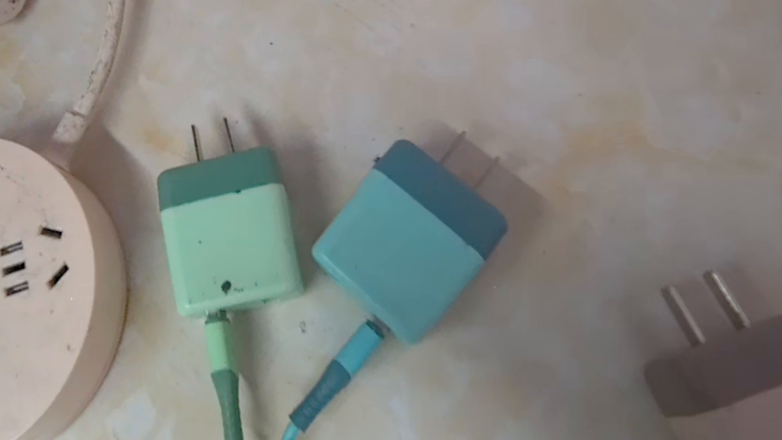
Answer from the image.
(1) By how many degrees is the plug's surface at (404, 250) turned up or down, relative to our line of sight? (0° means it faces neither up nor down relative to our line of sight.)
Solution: Up by 7°.
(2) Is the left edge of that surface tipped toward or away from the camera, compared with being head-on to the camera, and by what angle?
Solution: Toward the camera by 2°.
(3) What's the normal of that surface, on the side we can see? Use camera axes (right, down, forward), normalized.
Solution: x=0.02, y=-0.17, z=-0.99
